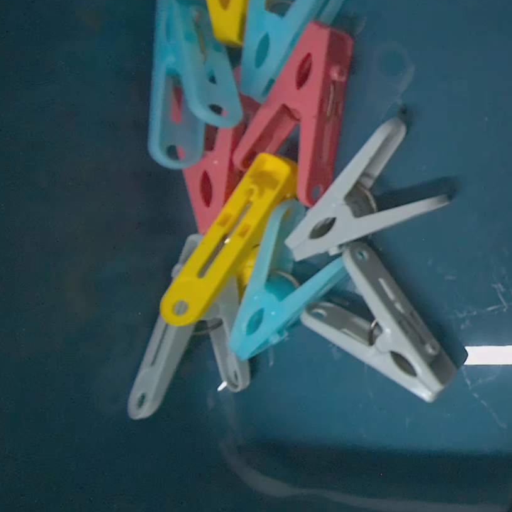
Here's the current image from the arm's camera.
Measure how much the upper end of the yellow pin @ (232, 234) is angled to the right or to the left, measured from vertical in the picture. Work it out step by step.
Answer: Ends: upper (283, 156); lower (173, 325)
Result: To the right by 33 degrees
